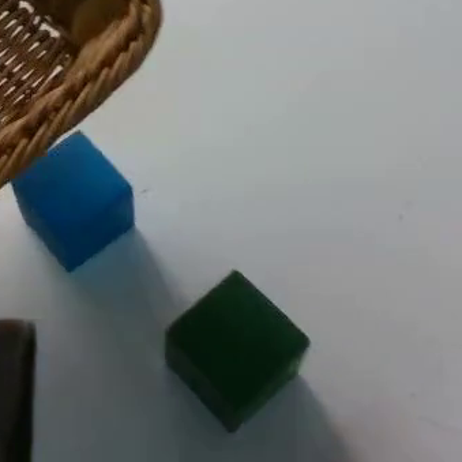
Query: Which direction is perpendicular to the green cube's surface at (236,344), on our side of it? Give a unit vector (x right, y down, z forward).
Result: (0.09, -0.42, -0.90)
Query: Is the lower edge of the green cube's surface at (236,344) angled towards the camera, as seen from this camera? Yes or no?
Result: yes
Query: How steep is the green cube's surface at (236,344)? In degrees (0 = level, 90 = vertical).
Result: 2°
